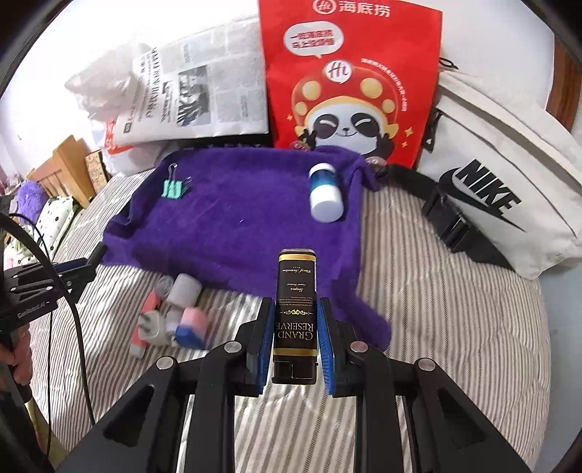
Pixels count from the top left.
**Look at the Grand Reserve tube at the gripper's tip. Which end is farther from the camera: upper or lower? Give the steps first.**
Ends: lower 295,384; upper 298,248
Axis, upper to lower (right, down, forward): [-0.03, 0.87, -0.49]
Result: upper

